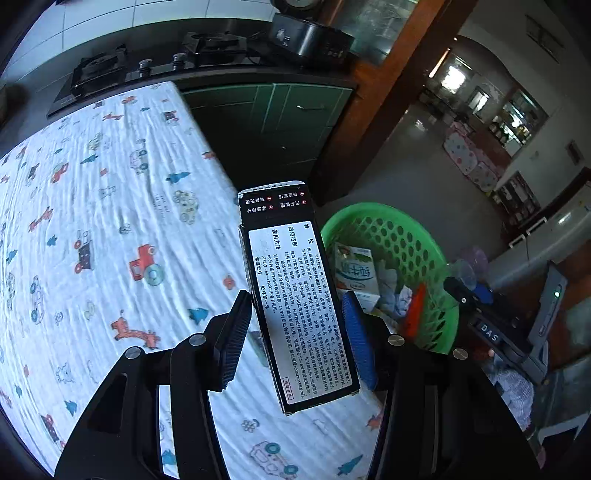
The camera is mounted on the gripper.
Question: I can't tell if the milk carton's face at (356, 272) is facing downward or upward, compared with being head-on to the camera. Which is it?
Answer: Upward

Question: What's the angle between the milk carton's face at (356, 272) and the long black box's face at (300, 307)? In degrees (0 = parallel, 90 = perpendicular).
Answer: 35°

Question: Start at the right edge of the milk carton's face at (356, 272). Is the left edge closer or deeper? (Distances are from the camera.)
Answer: Closer

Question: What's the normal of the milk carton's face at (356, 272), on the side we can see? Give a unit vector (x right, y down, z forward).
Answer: (0.18, -0.82, -0.55)

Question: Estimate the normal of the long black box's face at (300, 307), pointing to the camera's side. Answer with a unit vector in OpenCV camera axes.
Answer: (0.15, -0.35, -0.92)

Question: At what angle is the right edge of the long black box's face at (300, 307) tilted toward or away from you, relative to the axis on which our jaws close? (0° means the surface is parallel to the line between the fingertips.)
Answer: 8° away from me

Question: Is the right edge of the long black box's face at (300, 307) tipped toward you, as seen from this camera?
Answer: No

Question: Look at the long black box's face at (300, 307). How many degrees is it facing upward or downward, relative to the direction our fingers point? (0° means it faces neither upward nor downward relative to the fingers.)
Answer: 37° upward

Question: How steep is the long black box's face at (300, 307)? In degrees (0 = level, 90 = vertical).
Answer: 12°

